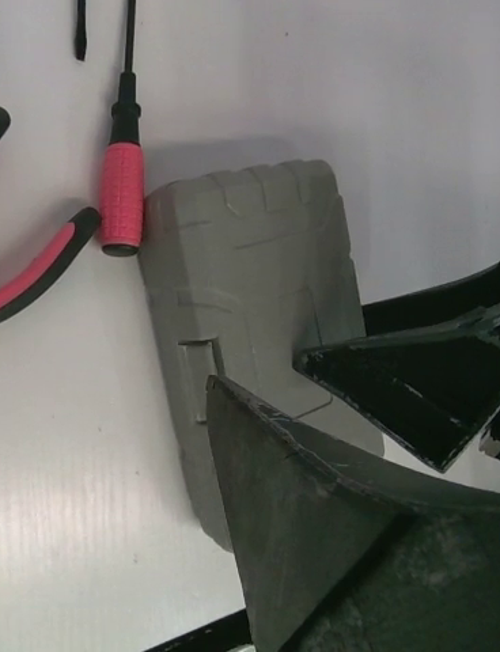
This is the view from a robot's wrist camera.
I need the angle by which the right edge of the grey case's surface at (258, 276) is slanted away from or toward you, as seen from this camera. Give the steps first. Normal (right, down, forward): [0.68, -0.01, -0.73]
Result: 44 degrees away from me
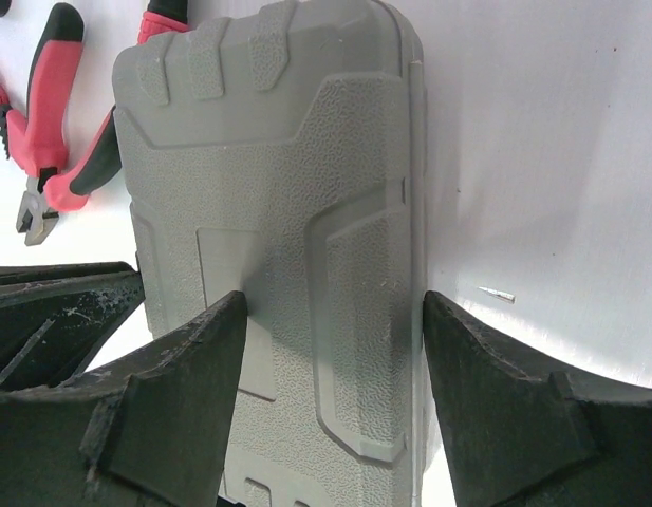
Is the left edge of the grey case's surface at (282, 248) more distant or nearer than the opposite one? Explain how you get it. Normal (right, down, forward): [-0.51, 0.23, -0.83]
Result: more distant
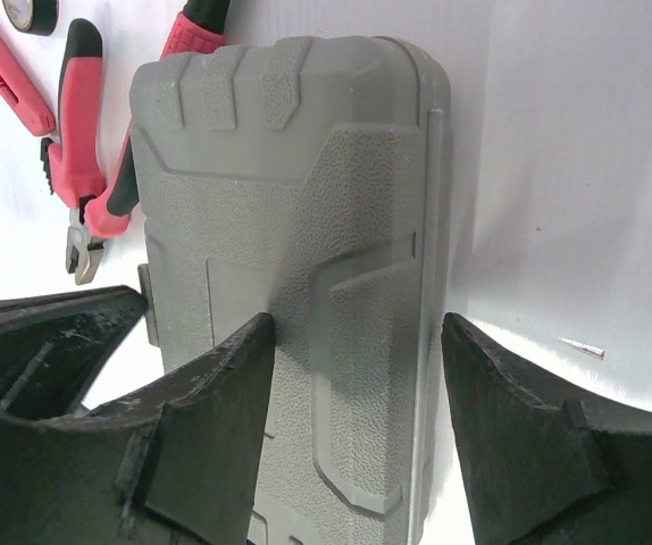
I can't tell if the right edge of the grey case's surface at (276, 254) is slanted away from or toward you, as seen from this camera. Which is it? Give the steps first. Normal (right, down, forward): [-0.64, 0.25, -0.73]
Result: toward me
